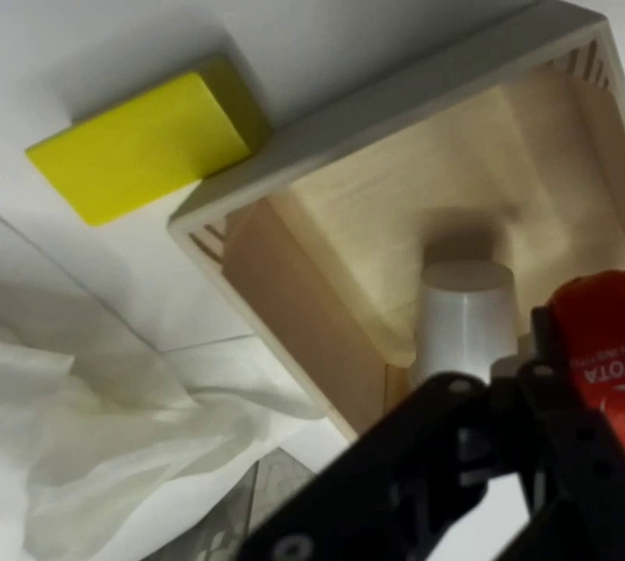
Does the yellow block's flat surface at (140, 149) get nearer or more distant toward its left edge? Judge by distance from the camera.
More distant.

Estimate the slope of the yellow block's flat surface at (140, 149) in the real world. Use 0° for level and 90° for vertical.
0°.

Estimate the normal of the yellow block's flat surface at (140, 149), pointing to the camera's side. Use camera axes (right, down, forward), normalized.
(-0.12, 0.47, -0.88)

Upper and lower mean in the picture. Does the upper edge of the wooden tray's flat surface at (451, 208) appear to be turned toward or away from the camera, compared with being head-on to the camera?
Toward the camera.

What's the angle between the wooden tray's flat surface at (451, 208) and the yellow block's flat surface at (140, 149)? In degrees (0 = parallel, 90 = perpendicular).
1°.

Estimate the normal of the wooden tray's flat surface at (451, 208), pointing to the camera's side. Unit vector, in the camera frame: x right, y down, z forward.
(-0.11, 0.45, -0.89)

